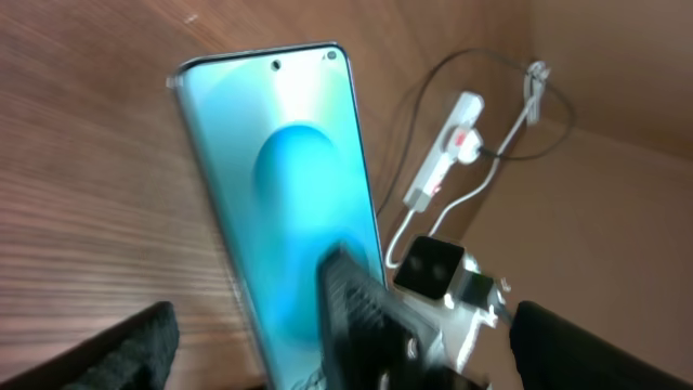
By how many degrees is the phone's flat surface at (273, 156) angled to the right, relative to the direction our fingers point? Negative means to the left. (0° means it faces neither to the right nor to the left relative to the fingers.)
40
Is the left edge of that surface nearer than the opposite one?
Yes.
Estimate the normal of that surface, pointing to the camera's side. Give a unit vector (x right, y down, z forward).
[0.62, 0.13, -0.78]
